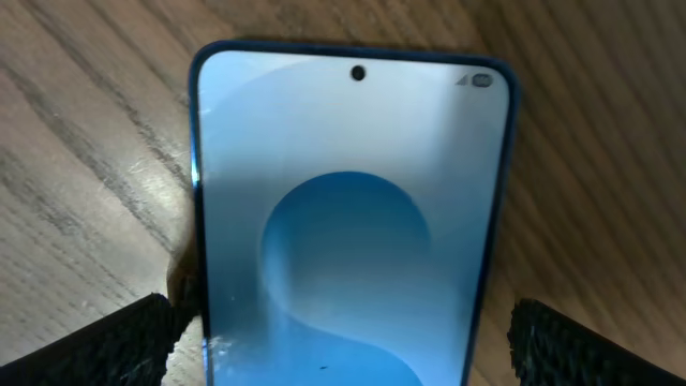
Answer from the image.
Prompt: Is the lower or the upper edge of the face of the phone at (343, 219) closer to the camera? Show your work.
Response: Normal (right, down, forward): [0.05, 0.26, -0.96]
Result: The upper edge.

